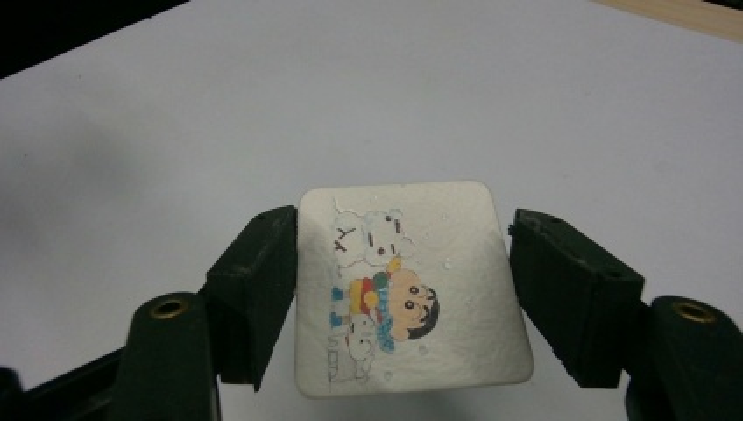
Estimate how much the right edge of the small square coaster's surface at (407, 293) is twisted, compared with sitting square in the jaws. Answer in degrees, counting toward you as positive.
0
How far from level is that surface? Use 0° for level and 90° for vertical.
11 degrees
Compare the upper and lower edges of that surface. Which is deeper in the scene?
Upper
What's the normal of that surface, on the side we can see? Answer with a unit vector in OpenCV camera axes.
x=0.01, y=-0.44, z=-0.90
